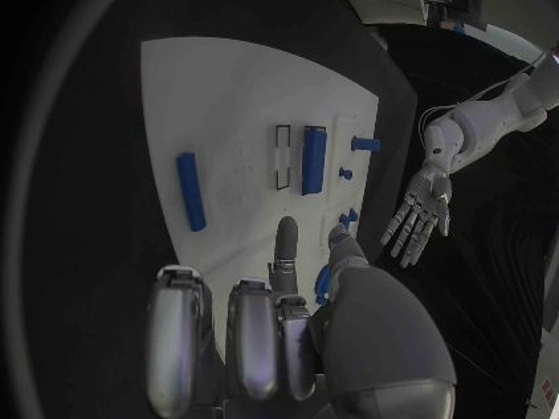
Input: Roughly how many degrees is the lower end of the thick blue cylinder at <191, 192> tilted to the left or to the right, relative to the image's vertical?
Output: to the right by 11 degrees
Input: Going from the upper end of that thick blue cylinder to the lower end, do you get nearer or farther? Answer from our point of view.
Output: farther
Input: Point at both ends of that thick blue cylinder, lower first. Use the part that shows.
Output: <199, 230> and <184, 153>
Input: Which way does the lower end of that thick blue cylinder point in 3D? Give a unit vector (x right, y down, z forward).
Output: x=0.04, y=0.92, z=0.40
